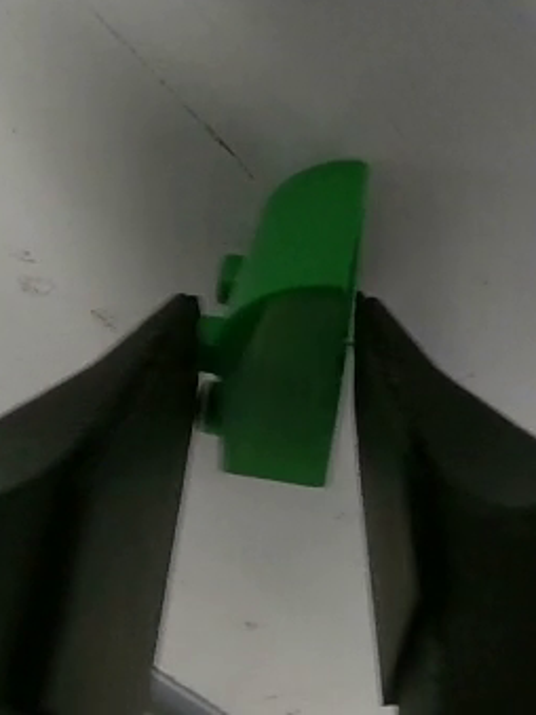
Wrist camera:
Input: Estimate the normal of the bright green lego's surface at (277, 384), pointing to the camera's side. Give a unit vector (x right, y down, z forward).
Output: x=-0.15, y=0.61, z=-0.78
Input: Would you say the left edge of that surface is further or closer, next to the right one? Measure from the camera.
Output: further
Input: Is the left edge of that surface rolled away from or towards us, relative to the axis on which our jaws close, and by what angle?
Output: 6 deg away
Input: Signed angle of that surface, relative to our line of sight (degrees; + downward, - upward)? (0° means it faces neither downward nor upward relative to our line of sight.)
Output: 40
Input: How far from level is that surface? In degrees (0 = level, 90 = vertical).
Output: 9 deg
